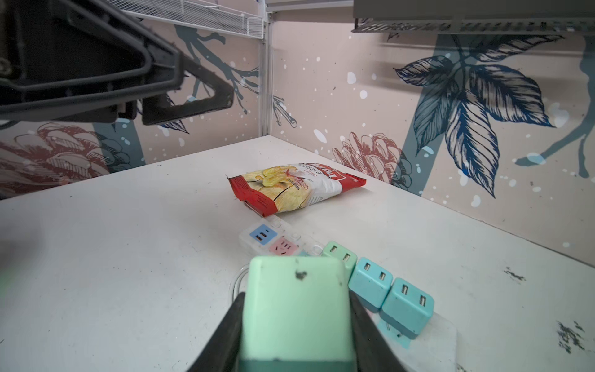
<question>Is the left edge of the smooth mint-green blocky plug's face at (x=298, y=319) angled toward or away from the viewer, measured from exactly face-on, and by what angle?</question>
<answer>1° away.</answer>
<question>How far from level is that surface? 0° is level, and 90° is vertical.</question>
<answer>28°.</answer>
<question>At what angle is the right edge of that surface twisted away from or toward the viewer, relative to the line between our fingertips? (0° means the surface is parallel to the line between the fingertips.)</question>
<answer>2° toward.</answer>
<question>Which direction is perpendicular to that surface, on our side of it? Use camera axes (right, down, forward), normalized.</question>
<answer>x=-0.02, y=-0.54, z=-0.84</answer>
